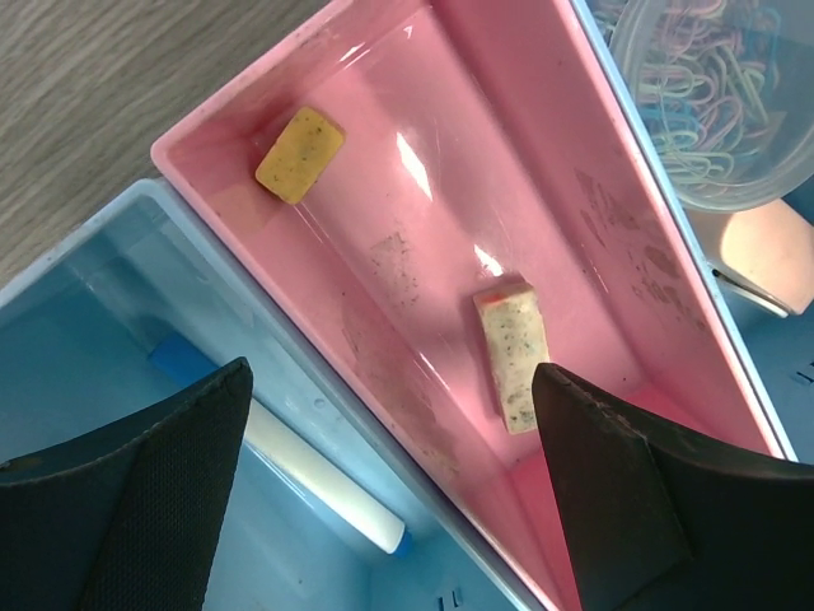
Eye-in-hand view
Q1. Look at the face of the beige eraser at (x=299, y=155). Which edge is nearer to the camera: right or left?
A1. Left

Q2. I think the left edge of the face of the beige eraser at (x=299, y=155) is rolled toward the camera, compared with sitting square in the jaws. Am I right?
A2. Yes

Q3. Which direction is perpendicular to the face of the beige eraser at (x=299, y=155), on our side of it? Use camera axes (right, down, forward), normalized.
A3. (0.34, 0.27, -0.90)

